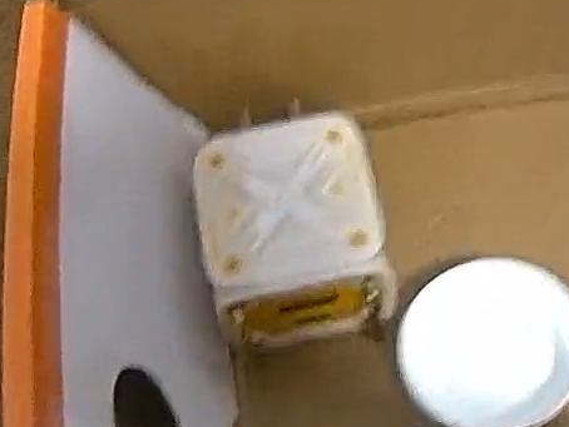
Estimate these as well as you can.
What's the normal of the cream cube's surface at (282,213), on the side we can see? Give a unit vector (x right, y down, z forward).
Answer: [-0.12, -0.46, -0.88]
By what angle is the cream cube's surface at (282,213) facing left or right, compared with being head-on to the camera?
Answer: 8° left
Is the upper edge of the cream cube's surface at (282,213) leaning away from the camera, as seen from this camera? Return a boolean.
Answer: true
